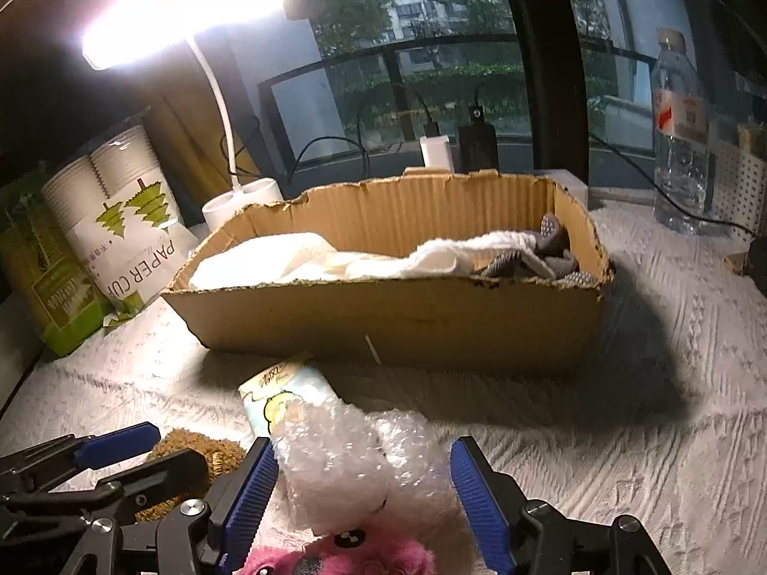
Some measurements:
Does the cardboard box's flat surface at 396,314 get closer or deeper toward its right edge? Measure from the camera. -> Closer
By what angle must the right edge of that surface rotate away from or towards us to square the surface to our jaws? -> Turn it away from us by 14 deg
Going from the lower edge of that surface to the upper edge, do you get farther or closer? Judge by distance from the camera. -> Closer
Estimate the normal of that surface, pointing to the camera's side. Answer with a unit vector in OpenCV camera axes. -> x=-0.22, y=0.71, z=-0.67
